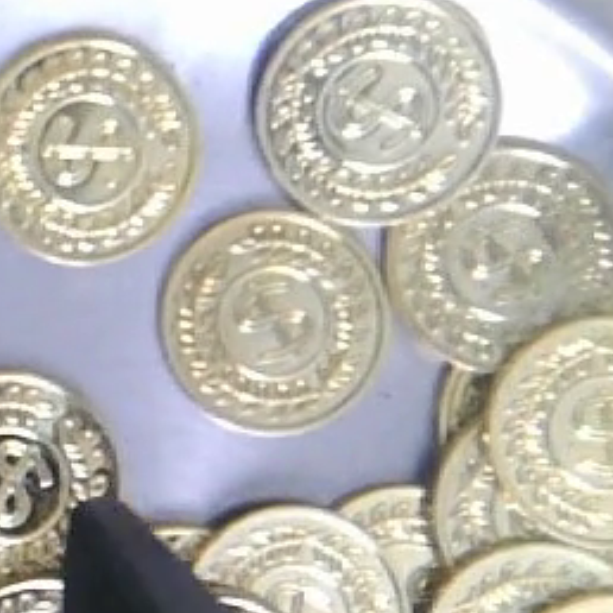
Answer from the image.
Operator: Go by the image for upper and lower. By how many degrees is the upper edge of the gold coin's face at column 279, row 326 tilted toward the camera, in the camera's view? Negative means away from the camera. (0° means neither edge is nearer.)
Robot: 5
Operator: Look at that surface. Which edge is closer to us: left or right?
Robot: Left.
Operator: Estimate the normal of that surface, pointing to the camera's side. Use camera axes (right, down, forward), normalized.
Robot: (0.33, 0.06, -0.94)
